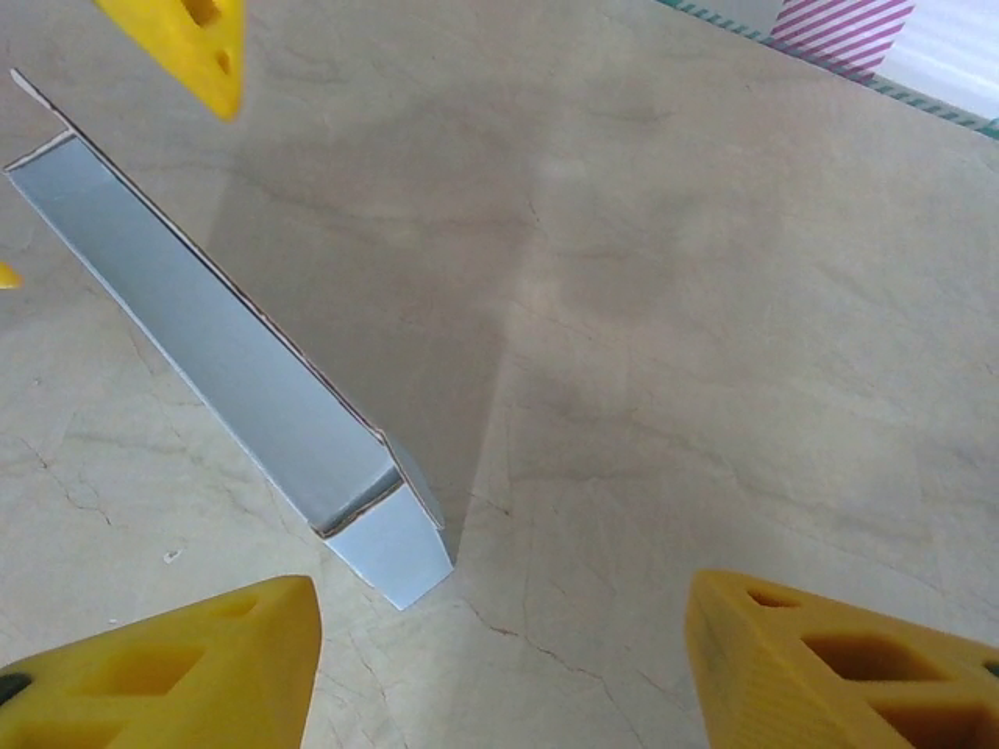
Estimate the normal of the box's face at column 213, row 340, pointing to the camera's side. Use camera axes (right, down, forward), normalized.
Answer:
[-0.04, -0.45, -0.89]
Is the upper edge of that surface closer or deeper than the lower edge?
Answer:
deeper
